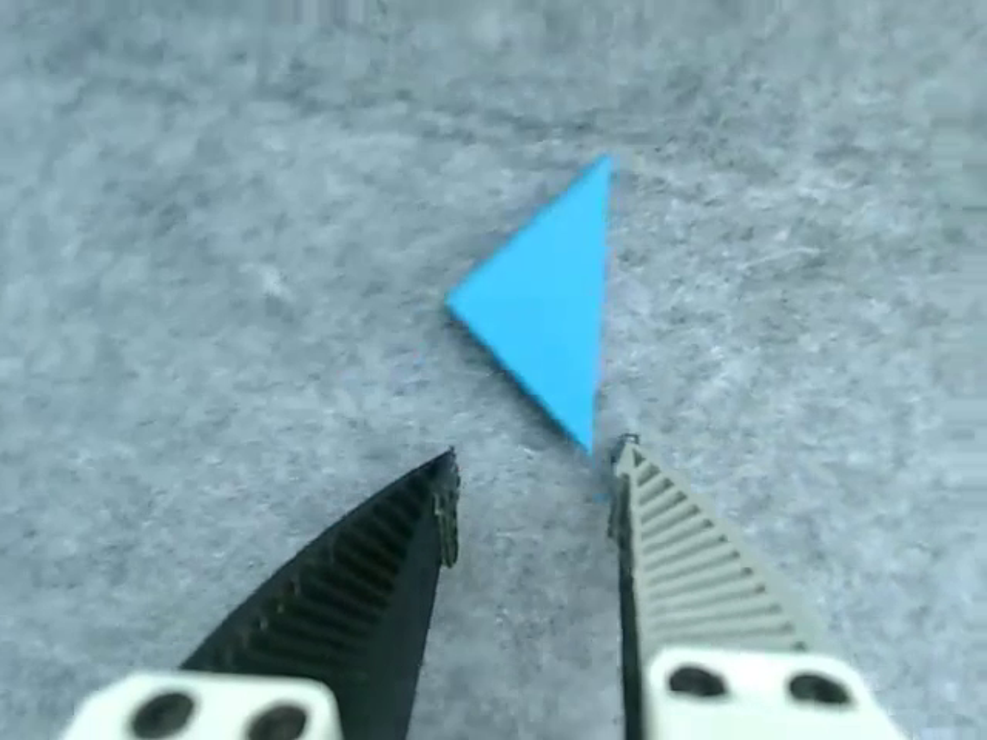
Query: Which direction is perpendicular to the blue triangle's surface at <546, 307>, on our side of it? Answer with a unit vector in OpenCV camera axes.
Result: [0.01, 0.27, -0.96]
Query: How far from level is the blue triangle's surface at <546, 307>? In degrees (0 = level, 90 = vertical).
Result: 6°
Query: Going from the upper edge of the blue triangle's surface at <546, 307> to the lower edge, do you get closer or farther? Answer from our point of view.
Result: farther
